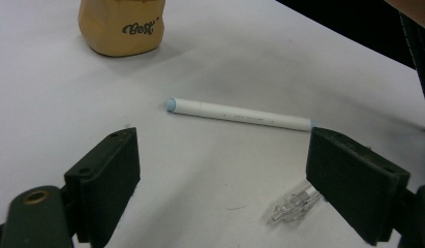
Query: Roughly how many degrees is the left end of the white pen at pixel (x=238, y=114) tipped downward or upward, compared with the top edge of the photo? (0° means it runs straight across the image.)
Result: 8 degrees up
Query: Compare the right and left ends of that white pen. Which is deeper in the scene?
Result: right
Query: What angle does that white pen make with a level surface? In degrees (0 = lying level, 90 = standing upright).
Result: 1 degree
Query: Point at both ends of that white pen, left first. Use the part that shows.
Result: (x=167, y=104) and (x=315, y=126)
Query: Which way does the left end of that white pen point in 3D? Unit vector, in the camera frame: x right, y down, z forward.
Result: x=-0.96, y=-0.13, z=-0.26
